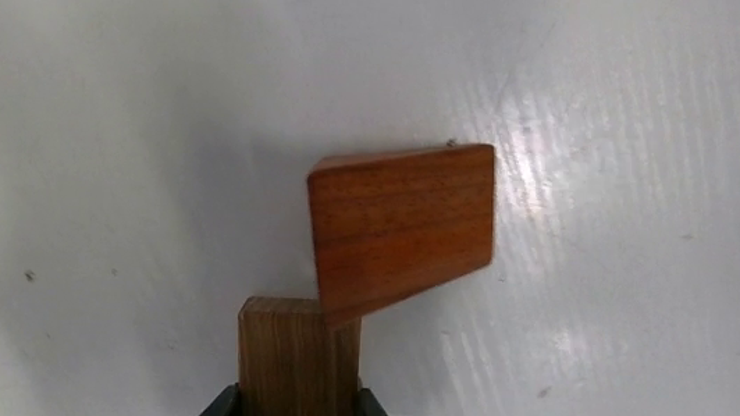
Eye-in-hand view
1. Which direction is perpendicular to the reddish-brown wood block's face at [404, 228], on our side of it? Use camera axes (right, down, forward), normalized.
[0.73, 0.03, -0.68]
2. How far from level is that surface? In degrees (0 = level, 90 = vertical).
43°
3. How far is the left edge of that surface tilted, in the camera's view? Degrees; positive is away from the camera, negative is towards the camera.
-50
